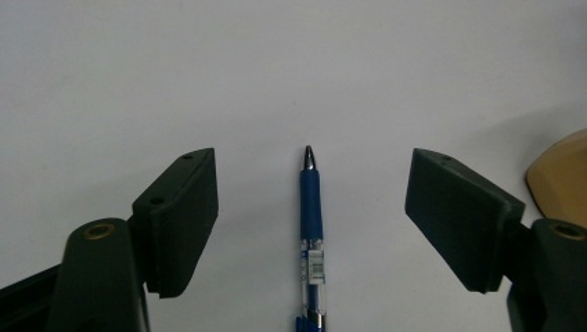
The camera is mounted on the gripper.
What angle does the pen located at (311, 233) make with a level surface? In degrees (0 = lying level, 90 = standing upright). 0°
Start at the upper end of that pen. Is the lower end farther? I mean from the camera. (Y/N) N
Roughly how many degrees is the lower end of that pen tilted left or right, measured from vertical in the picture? 2° right
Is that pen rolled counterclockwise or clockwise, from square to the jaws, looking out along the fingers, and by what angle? 1° counterclockwise
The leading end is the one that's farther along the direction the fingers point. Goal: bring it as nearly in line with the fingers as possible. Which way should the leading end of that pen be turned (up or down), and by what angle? Turn it 51° down
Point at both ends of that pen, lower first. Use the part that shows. (314, 331) and (309, 145)
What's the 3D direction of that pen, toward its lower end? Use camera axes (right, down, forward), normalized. [0.01, 0.93, -0.36]
